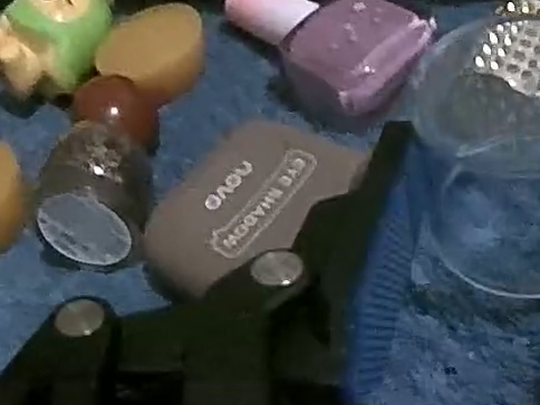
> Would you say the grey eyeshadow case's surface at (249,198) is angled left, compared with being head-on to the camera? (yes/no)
Yes.
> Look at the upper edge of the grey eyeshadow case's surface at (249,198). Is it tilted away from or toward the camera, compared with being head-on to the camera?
Away.
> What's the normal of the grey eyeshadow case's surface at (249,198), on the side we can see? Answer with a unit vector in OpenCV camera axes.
(-0.34, -0.63, -0.70)
